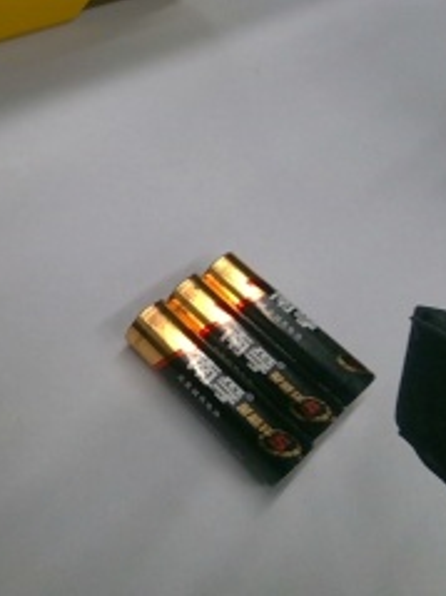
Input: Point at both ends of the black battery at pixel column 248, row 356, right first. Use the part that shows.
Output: column 328, row 427 and column 174, row 292
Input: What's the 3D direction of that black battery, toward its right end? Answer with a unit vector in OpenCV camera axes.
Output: [0.75, 0.65, -0.15]
